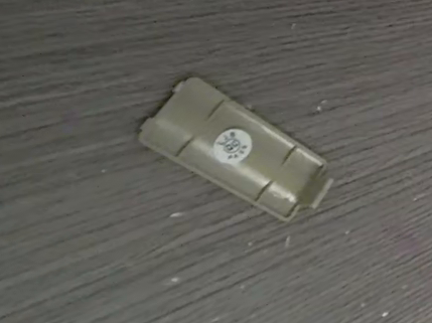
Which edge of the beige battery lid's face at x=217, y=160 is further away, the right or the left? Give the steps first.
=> Normal (right, down, forward): (0.40, 0.03, -0.92)
Result: The right edge.
